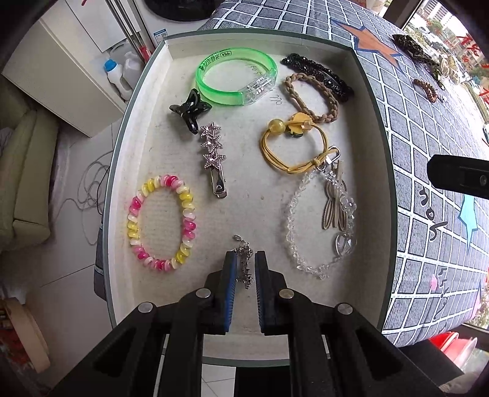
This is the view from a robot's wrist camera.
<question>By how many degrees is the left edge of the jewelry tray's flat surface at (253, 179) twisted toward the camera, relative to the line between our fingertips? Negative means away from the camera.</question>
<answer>-1</answer>
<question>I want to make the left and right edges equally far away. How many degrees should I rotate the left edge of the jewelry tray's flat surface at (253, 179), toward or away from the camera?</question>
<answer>turn it 2° away from the camera</answer>
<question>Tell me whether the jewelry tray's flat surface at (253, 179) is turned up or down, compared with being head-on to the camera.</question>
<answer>up</answer>
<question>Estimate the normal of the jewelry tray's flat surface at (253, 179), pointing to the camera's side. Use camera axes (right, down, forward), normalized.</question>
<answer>x=-0.01, y=-0.16, z=-0.99</answer>
